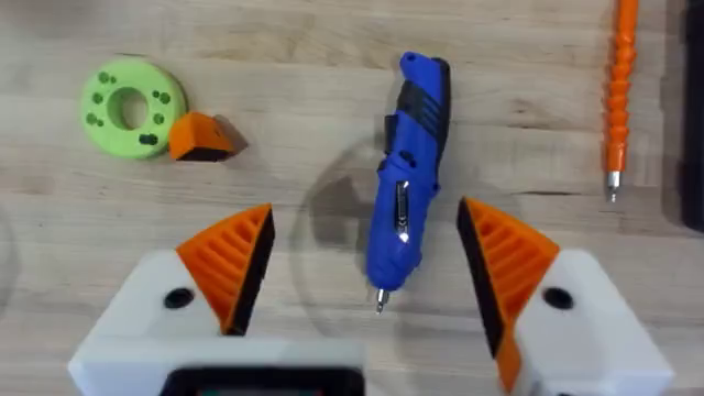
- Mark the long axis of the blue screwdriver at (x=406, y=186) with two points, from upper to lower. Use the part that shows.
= (x=433, y=55) and (x=379, y=313)
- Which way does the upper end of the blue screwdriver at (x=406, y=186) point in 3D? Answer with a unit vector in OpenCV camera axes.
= x=0.20, y=-0.98, z=-0.04
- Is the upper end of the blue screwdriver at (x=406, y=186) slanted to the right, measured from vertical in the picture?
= yes
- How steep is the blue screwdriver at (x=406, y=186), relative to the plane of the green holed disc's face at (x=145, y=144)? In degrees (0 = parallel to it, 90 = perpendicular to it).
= 2 deg
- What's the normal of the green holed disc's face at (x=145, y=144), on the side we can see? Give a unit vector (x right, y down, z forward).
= x=-0.01, y=0.08, z=-1.00
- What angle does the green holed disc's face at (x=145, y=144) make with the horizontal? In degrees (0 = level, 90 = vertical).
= 1 deg
